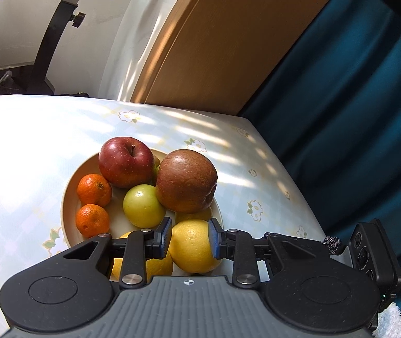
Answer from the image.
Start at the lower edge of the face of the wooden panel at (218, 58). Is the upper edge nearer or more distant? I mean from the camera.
Nearer
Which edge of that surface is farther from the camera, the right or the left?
Right
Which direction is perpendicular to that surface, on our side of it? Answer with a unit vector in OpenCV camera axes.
x=0.40, y=0.80, z=-0.44
